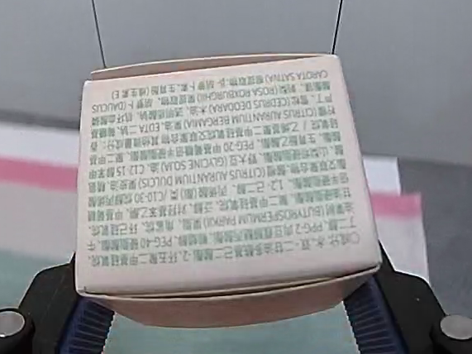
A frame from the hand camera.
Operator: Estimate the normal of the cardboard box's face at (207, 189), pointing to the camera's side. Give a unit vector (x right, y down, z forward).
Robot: x=-0.05, y=-0.42, z=-0.91
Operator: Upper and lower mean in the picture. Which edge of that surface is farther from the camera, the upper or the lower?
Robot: Upper.
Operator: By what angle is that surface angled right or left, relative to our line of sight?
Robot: 6 deg left.
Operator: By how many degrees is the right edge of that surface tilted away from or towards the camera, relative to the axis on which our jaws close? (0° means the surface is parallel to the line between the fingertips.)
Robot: 4 deg towards.
